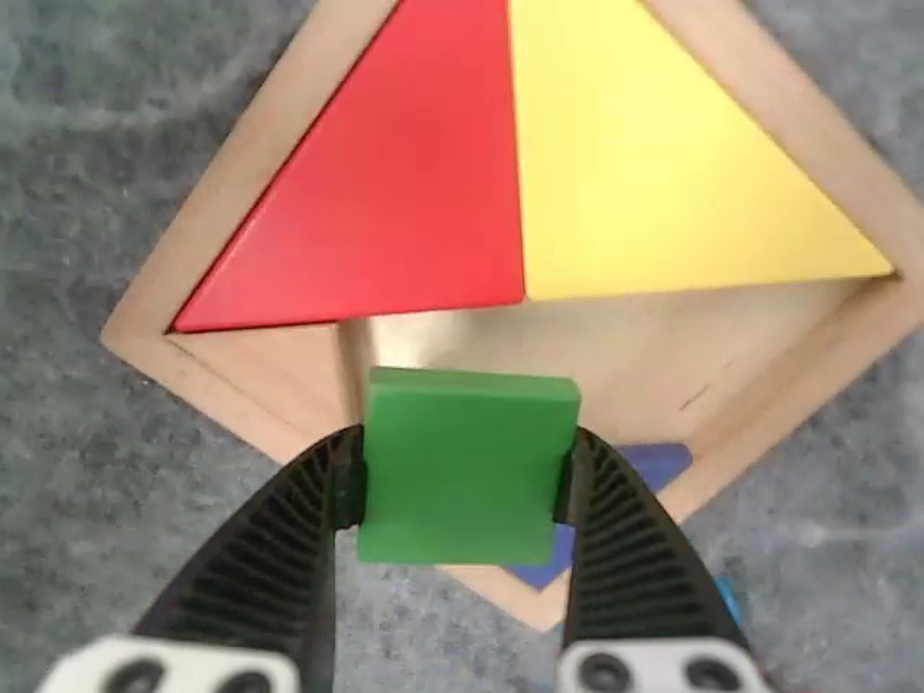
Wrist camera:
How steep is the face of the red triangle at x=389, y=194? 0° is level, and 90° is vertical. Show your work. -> Normal (right, down, forward): [-0.03, 0.38, -0.92]
Up: [-0.02, 0.38, -0.93]
Result: 1°
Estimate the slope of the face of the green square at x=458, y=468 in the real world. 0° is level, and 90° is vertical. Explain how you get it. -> Normal (right, down, forward): [0.05, 0.39, -0.92]
Up: [-0.02, 0.38, -0.93]
Result: 4°
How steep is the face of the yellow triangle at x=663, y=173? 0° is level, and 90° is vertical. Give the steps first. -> Normal (right, down, forward): [-0.02, 0.37, -0.93]
Up: [-0.02, 0.38, -0.93]
Result: 1°
